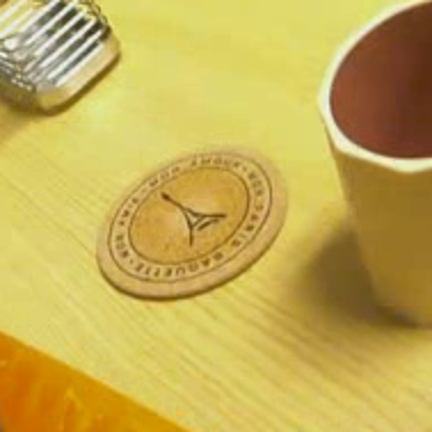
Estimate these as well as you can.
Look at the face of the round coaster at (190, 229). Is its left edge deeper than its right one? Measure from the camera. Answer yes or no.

yes

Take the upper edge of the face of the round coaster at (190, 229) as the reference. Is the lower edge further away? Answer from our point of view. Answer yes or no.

no

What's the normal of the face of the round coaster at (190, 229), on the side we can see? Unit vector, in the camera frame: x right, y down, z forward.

x=-0.25, y=-0.58, z=-0.77

